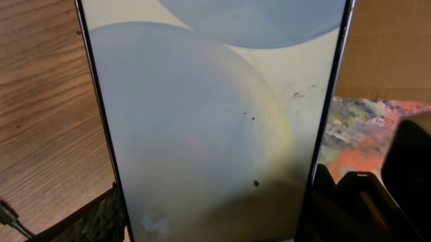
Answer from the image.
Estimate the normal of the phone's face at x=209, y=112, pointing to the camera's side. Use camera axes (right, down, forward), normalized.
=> x=0.00, y=0.37, z=-0.93
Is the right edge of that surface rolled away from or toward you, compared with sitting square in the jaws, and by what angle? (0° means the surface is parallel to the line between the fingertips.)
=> 0 degrees
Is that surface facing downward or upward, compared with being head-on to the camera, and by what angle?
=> 20 degrees down
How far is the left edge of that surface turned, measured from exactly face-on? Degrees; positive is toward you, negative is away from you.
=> -2
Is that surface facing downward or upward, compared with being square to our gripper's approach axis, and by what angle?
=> 4 degrees up
